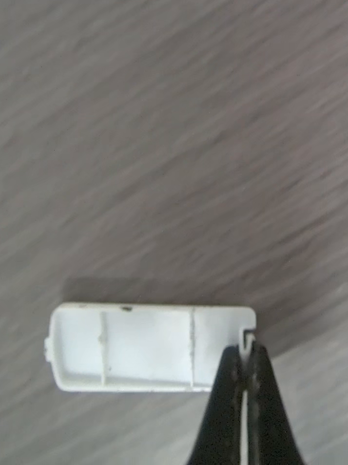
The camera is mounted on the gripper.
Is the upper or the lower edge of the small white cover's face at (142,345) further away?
The lower edge
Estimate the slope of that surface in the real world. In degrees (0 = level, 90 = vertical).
2°
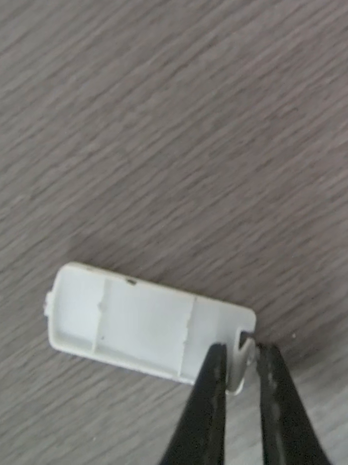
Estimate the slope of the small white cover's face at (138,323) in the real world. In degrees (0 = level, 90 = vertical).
2°
